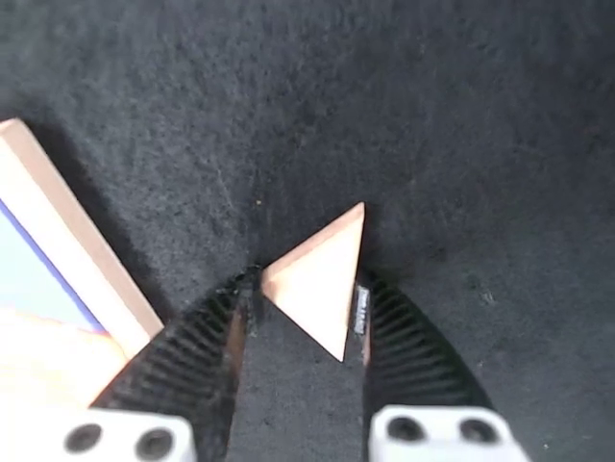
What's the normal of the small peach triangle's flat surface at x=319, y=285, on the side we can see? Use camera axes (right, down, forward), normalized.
[0.00, 0.54, -0.84]
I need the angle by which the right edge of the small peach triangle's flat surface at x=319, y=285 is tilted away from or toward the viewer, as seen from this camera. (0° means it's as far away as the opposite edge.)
Away by 2 degrees
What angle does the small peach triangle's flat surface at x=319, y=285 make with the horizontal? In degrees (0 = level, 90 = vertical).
2 degrees
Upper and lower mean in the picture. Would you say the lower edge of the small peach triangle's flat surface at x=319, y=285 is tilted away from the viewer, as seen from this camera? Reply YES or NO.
YES
